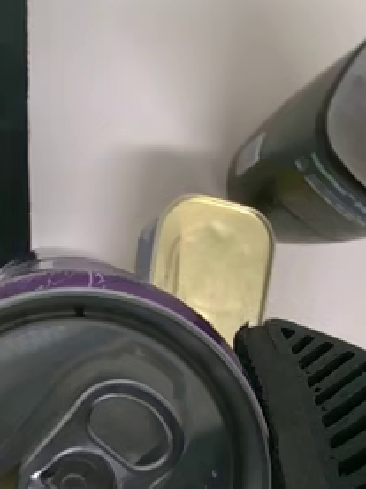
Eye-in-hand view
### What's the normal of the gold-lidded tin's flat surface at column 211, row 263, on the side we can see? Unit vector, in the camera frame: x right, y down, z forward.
(0.27, -0.10, -0.96)

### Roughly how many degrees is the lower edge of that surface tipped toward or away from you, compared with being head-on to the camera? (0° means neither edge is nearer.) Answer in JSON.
{"direction": "toward", "degrees": 4}

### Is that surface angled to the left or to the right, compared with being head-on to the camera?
right

